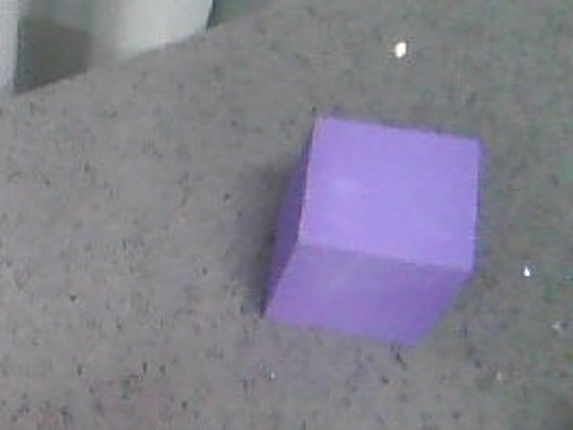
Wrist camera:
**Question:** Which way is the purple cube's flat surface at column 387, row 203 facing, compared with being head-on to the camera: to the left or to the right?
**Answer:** right

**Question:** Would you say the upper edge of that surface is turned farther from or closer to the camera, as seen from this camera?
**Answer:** farther

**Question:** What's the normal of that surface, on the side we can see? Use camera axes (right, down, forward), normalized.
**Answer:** x=0.23, y=-0.55, z=-0.80

